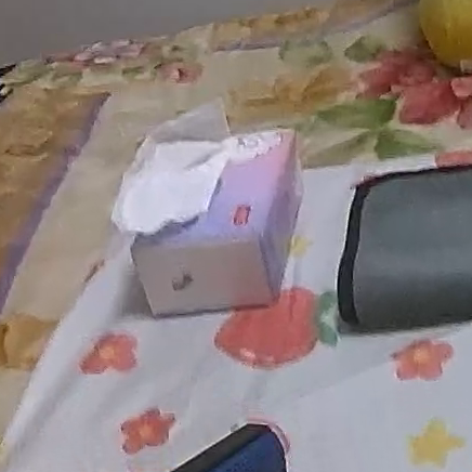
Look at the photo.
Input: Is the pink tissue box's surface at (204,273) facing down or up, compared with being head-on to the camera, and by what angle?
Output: Down by 33 degrees
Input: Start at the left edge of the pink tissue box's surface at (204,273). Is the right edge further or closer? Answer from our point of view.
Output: Closer
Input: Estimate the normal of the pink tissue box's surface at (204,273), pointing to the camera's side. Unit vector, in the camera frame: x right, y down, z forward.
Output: x=-0.19, y=0.49, z=-0.85
